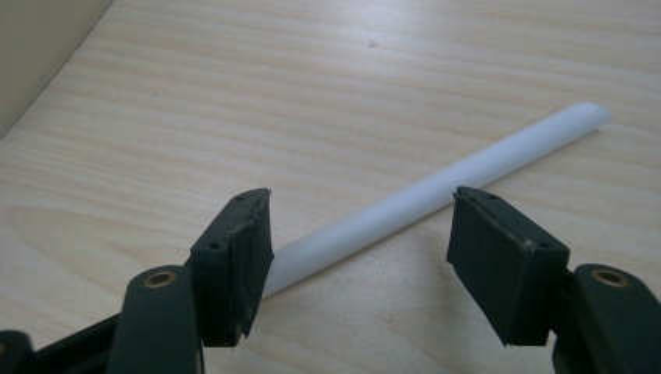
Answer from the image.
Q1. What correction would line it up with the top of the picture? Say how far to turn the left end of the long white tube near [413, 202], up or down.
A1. Turn it up by 27°

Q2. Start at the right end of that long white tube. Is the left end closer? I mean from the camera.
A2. Yes

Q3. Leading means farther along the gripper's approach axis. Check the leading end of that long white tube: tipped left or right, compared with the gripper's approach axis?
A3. Right

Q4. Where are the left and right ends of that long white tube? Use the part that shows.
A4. [257, 280] and [603, 106]

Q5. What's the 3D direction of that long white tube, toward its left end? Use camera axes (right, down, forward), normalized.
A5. (-0.89, 0.42, -0.16)

